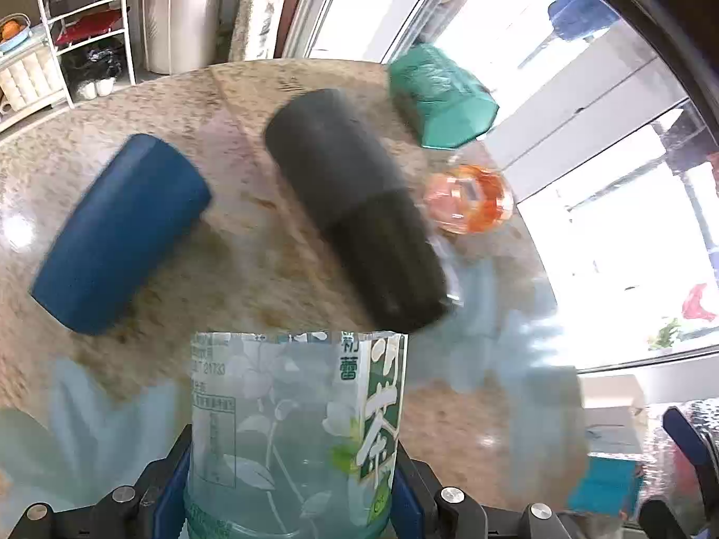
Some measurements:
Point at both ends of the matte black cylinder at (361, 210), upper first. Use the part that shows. (289, 100) and (420, 328)
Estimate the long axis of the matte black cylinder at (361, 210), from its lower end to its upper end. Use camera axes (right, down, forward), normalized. x=-0.46, y=-0.89, z=-0.01
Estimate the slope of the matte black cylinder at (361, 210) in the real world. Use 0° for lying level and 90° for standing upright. 7 deg
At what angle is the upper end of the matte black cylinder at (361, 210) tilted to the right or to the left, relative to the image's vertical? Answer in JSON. {"direction": "left", "degrees": 30}
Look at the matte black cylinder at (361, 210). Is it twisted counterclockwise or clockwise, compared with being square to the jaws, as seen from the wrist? CCW
